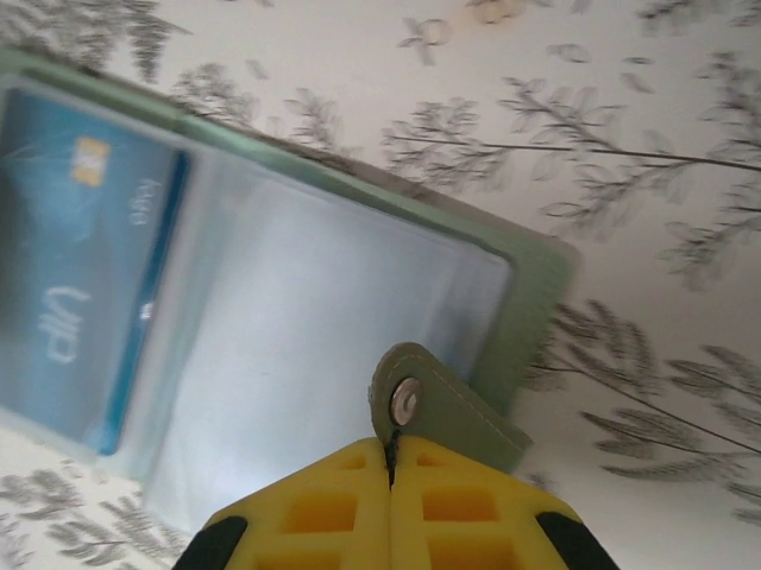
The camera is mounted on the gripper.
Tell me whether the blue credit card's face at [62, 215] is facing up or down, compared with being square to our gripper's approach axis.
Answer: up
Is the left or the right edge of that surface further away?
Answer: left
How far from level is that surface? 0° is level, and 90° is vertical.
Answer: 3 degrees
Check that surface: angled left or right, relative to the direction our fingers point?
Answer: left
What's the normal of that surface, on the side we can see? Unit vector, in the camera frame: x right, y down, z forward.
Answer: [-0.18, 0.11, -0.98]
